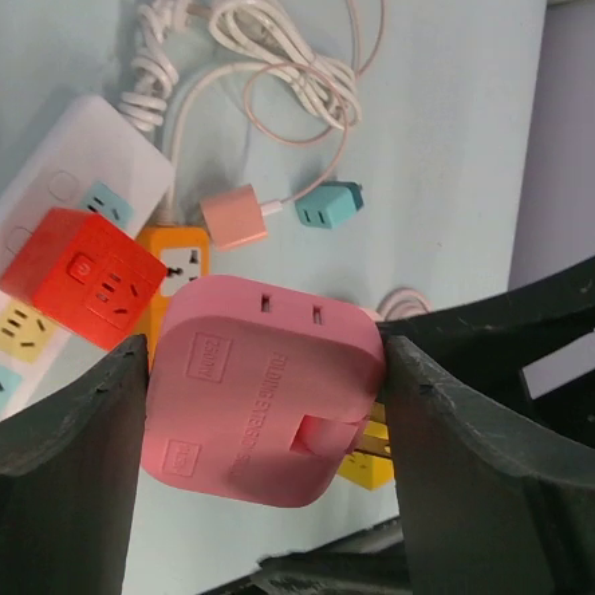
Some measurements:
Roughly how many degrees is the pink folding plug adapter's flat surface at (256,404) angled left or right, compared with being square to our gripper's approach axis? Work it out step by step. Normal (right, down, forward): [0.07, 0.57, -0.82]
Fingers: [-0.02, -0.79, 0.61]
Result: Right by 2 deg
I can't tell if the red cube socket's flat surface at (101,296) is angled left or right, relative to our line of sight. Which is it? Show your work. Normal (right, down, forward): [0.69, 0.16, -0.71]
Result: Right
